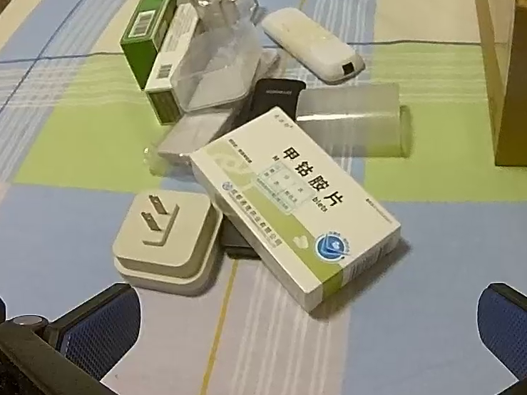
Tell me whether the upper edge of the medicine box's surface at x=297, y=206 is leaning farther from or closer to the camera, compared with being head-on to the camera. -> Farther.
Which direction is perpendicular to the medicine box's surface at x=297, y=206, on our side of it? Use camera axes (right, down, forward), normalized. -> x=-0.04, y=-0.57, z=-0.82
